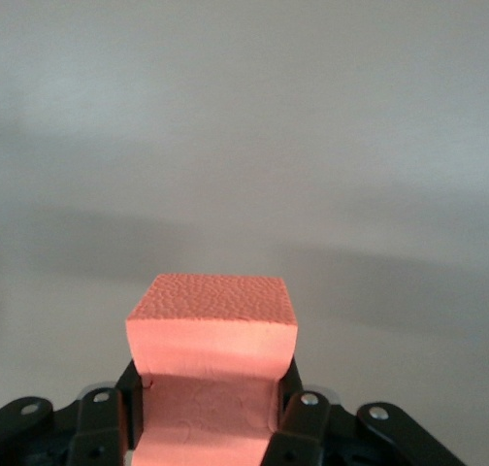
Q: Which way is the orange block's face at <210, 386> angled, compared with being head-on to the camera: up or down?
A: down
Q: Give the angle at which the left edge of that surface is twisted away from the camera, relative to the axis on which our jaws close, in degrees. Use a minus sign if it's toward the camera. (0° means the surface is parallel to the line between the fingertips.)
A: 0
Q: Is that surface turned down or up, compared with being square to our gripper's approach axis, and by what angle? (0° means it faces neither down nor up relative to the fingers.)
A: 5° down
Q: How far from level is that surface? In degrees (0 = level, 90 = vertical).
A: 5°
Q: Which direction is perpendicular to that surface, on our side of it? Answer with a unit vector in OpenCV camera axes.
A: [0.01, 0.16, -0.99]
